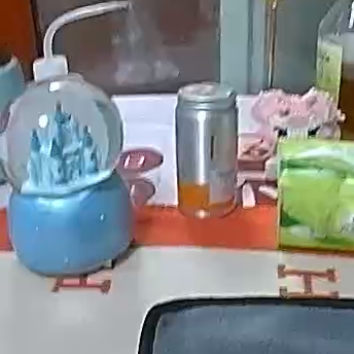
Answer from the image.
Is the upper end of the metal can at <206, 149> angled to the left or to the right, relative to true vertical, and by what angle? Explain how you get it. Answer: Ends: upper <205, 83>; lower <208, 217>
Axis, lower to upper (right, down, forward): (-0.05, -0.94, -0.35)
Up: (-0.05, -0.88, -0.47)
Result: 0°
